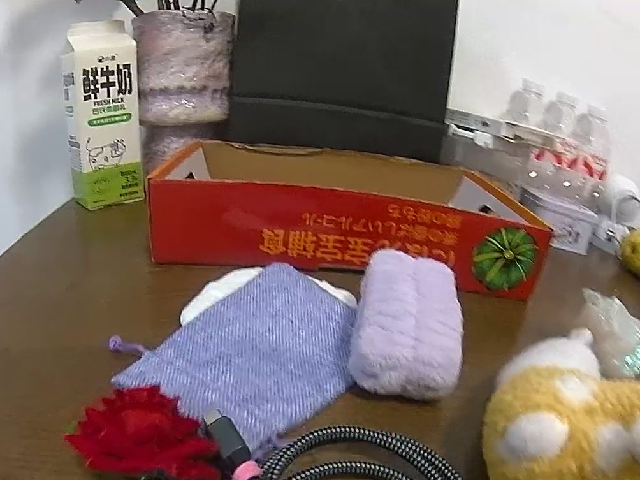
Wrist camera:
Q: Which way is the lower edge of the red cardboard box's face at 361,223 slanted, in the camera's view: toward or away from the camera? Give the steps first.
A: Normal (right, down, forward): (0.05, 0.39, -0.92)
Result: away from the camera
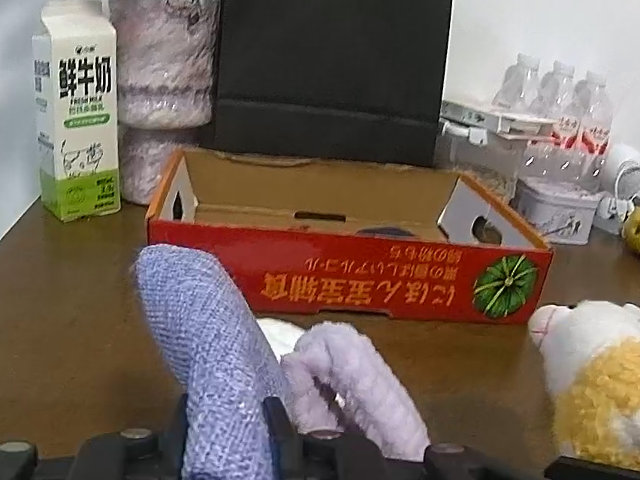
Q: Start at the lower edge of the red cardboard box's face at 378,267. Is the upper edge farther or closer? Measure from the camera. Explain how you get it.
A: Normal (right, down, forward): (0.12, 0.43, -0.90)
Result: closer
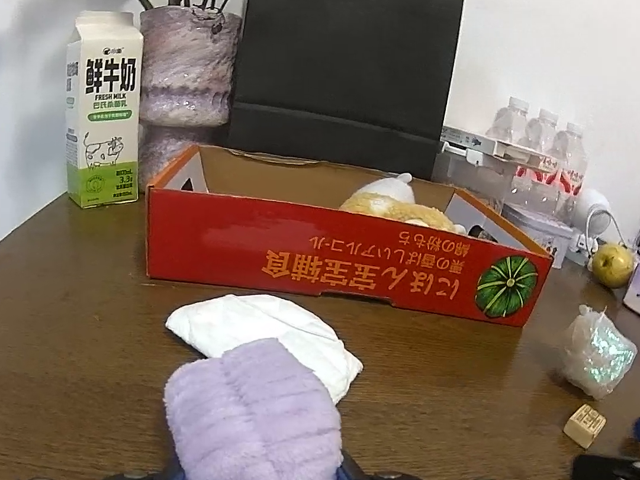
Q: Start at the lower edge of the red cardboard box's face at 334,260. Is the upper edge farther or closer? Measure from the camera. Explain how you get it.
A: Normal (right, down, forward): (0.10, 0.39, -0.92)
Result: closer
